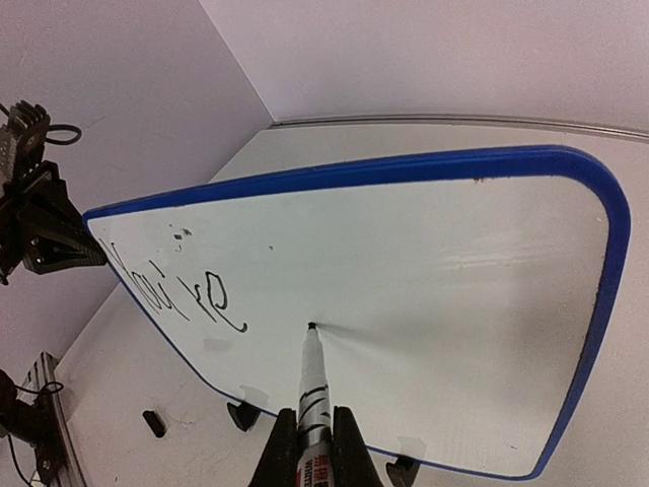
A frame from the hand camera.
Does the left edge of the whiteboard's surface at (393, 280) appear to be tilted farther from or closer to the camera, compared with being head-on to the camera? farther
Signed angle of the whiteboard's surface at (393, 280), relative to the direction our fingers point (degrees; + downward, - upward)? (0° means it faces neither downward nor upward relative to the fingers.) 18
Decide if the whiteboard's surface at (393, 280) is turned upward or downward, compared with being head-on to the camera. down
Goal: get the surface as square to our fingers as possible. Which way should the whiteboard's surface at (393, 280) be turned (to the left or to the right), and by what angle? turn it 29° right
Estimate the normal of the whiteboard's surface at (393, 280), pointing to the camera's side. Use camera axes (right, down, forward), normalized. (-0.45, 0.61, -0.65)
